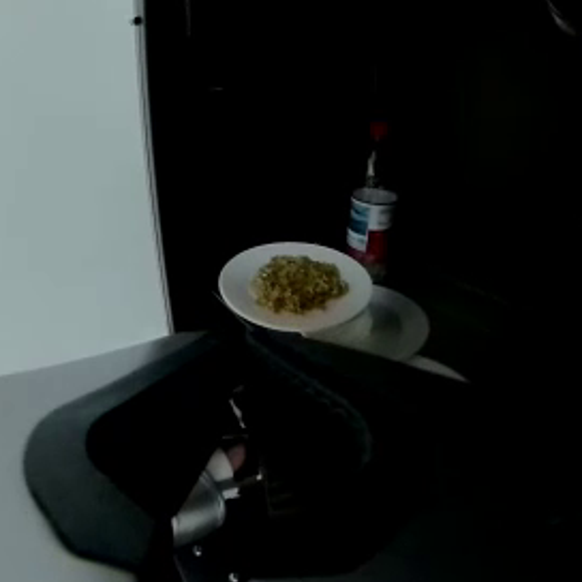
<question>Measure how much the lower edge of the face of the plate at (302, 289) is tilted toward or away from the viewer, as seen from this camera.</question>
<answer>49° toward the viewer</answer>
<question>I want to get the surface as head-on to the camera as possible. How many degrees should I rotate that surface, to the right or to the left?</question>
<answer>turn it 5° to the left</answer>
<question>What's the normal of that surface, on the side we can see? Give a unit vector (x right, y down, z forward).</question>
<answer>(0.04, -0.75, -0.66)</answer>
